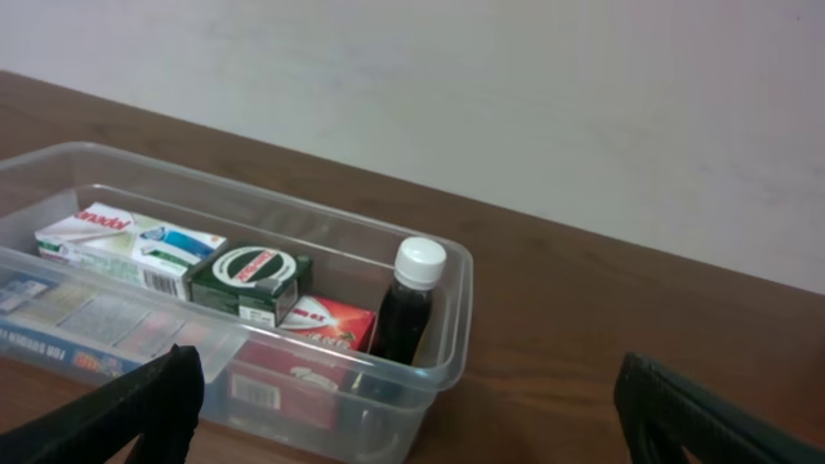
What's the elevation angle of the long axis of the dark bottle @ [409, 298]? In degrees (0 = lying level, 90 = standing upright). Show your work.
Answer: Ends: upper [425, 238]; lower [392, 360]
Axis, lower to upper (right, down, forward): x=0.23, y=-0.91, z=-0.36
Up: x=0.21, y=-0.84, z=-0.50
Result: 81°.
